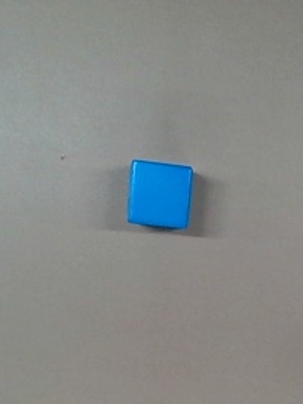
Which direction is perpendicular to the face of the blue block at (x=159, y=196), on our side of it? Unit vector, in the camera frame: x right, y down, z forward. (-0.04, -0.01, -1.00)
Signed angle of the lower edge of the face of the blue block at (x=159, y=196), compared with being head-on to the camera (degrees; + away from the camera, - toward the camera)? -1
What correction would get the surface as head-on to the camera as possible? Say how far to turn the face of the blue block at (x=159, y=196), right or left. Turn it 2 degrees right.
